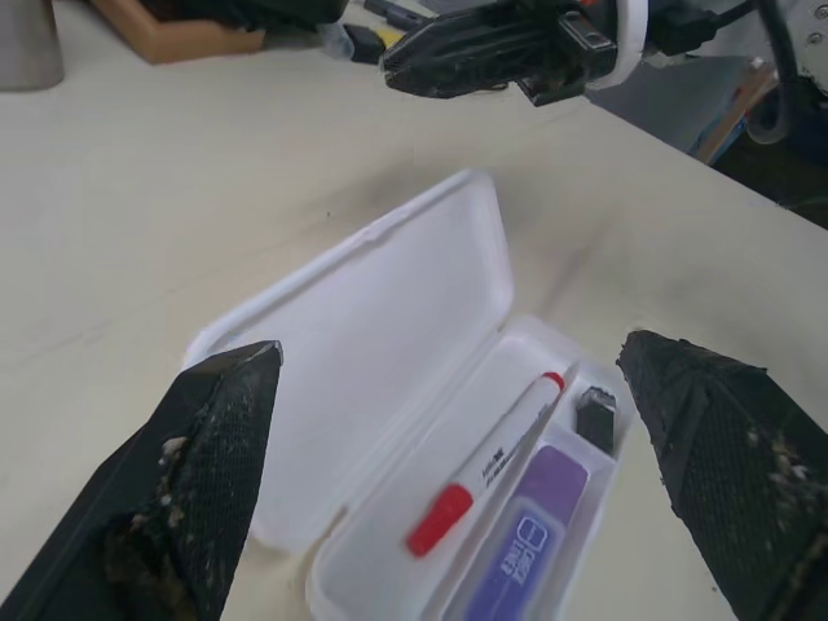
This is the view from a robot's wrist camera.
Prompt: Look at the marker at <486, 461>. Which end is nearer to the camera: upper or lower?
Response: The lower end.

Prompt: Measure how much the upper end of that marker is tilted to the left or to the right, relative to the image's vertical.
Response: To the right by 38°.

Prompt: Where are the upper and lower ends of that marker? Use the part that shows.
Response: <555, 372> and <413, 554>

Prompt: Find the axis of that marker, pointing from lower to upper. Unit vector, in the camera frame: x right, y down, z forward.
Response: x=0.58, y=-0.42, z=0.69

